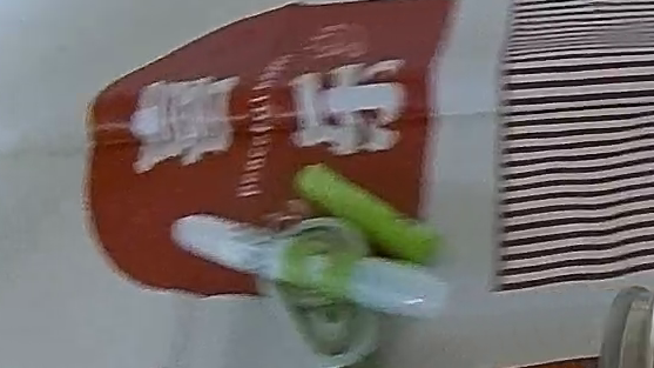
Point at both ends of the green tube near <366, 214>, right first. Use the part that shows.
<435, 257> and <299, 170>
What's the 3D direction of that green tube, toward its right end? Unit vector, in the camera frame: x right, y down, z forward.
(0.69, 0.41, -0.59)
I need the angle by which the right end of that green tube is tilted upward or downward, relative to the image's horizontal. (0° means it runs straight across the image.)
33 degrees down
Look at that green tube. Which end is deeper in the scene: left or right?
left
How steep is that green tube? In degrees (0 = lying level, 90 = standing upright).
3 degrees
